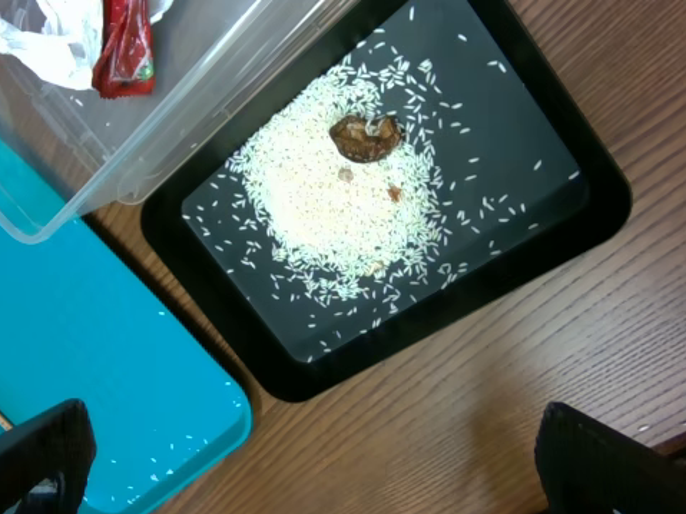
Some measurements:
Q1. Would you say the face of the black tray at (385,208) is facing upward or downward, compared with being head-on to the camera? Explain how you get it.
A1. Normal (right, down, forward): x=-0.21, y=0.32, z=-0.92
Result: downward

